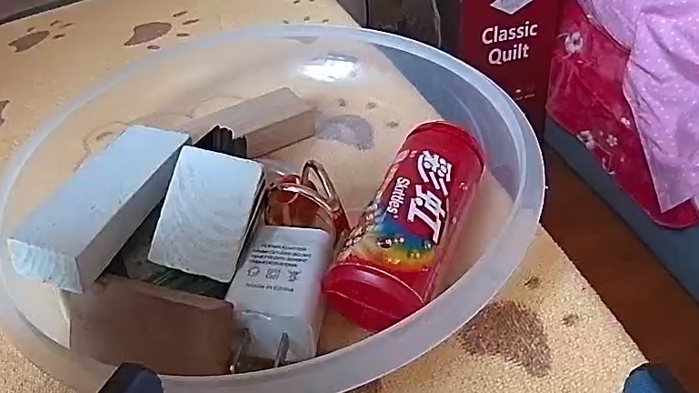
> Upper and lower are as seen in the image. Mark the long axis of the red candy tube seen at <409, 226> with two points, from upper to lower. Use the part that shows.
<460, 126> and <359, 326>
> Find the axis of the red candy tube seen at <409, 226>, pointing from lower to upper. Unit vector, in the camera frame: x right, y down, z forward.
(0.41, -0.63, 0.66)
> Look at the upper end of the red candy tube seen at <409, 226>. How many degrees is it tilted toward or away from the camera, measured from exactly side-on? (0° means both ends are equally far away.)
44 degrees away
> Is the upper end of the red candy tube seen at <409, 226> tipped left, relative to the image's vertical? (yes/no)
no
